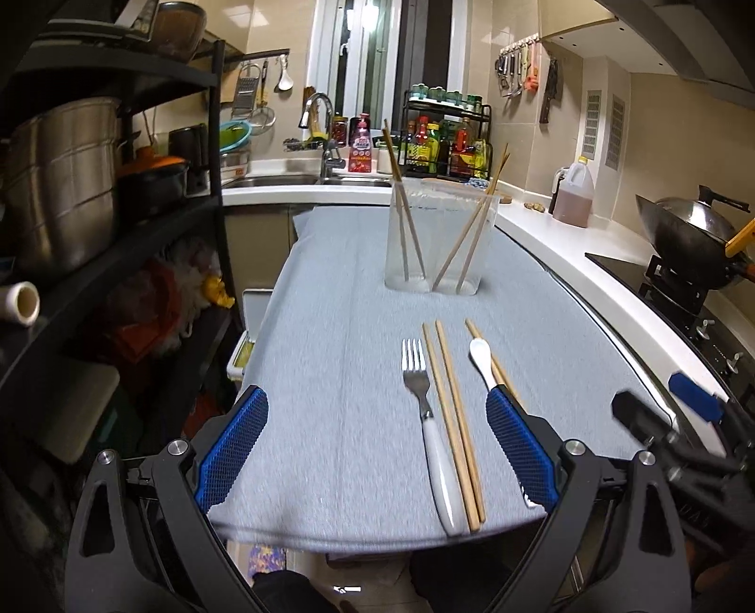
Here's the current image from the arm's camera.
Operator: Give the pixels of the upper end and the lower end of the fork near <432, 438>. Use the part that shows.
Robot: <406, 339> and <457, 535>
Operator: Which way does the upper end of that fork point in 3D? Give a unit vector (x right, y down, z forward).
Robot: x=-0.08, y=-0.50, z=0.86
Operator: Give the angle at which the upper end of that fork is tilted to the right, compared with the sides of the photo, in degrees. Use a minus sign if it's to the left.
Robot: -15
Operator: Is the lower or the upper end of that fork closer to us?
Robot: Lower.
